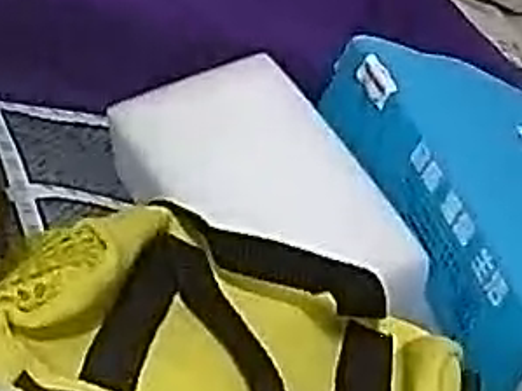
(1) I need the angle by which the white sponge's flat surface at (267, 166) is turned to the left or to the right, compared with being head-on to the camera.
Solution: 2° to the right
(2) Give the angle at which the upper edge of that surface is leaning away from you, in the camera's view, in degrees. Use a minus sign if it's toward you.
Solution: 41
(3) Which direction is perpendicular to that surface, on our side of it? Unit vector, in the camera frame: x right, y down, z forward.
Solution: x=0.02, y=-0.64, z=-0.77
